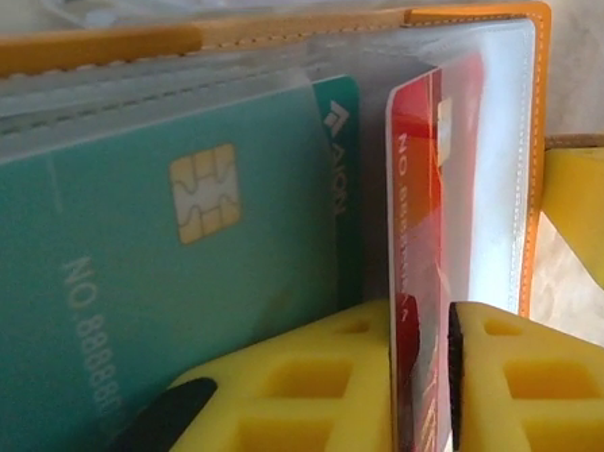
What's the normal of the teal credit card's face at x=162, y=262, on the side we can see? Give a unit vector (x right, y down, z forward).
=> [0.65, 0.29, -0.70]
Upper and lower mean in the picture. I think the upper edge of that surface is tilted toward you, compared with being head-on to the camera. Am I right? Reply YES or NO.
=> YES
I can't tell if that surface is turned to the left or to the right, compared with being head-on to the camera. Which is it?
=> to the right
